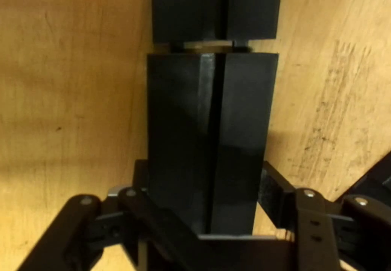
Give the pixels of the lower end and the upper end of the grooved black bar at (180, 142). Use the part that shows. (183, 233) and (178, 53)
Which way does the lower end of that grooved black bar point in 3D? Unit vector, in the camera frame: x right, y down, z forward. (0.01, 0.95, 0.32)
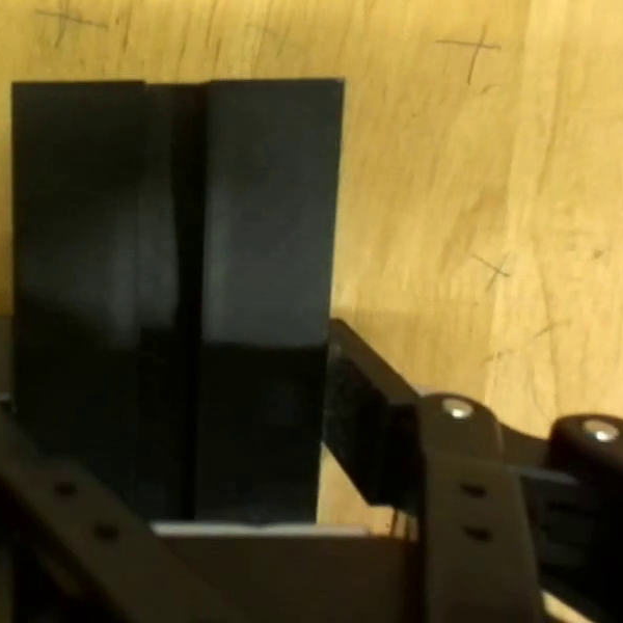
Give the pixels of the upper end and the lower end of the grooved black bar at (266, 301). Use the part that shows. (282, 80) and (251, 526)
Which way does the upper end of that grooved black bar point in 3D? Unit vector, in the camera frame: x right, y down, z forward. (0.08, -0.98, -0.18)
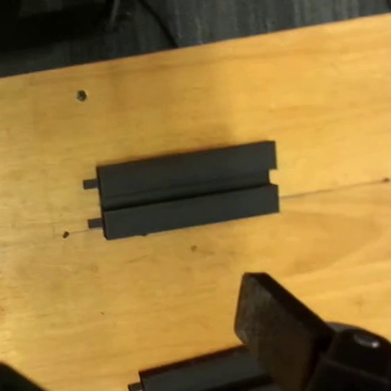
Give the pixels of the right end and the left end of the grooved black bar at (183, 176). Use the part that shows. (277, 159) and (99, 191)
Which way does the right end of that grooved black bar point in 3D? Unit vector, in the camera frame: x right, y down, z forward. (0.93, -0.17, 0.32)
